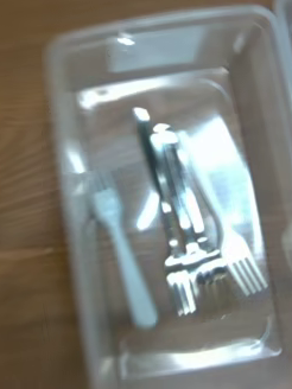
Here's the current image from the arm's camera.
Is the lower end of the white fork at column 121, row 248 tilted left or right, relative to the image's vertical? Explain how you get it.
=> Ends: lower column 150, row 327; upper column 95, row 174
Result: Right.
